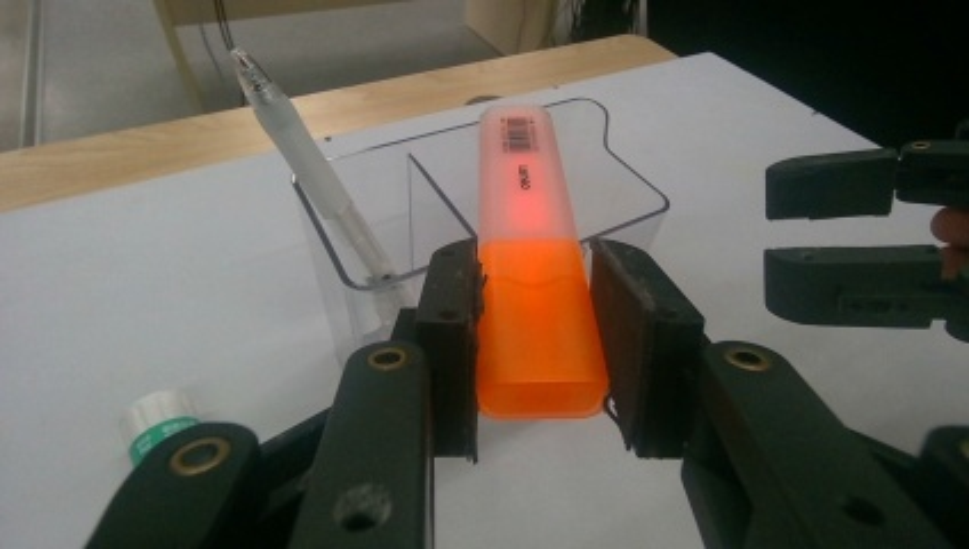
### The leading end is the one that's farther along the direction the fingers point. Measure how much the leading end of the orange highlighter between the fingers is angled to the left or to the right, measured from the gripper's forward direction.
Right by 1°.

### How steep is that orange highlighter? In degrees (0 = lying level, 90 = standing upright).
1°.

